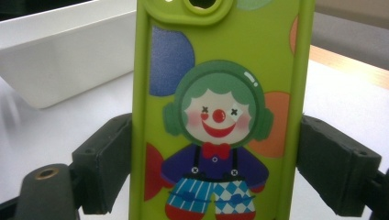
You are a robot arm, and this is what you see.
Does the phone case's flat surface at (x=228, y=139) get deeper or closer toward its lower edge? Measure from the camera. deeper
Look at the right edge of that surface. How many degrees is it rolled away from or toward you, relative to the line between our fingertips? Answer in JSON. {"direction": "none", "degrees": 0}
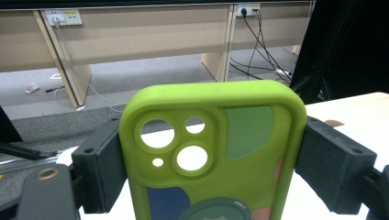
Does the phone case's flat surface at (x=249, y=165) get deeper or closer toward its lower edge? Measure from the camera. deeper
